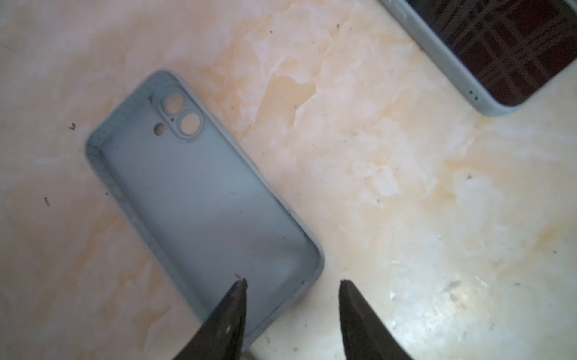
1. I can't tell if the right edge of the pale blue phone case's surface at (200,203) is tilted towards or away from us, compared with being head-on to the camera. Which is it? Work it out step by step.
Normal (right, down, forward): x=-0.08, y=-0.11, z=-0.99
Result: towards
